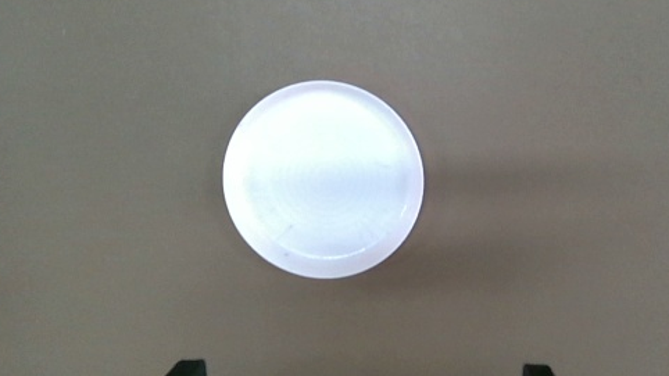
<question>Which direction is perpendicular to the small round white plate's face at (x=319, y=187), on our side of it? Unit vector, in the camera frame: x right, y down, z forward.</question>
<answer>[-0.10, 0.17, -0.98]</answer>
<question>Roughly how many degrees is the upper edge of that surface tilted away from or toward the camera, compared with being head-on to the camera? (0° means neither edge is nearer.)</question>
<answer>10 degrees toward</answer>
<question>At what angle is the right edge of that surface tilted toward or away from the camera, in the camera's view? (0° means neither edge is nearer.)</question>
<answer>7 degrees toward</answer>
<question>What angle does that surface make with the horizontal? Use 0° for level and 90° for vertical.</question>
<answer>1 degree</answer>
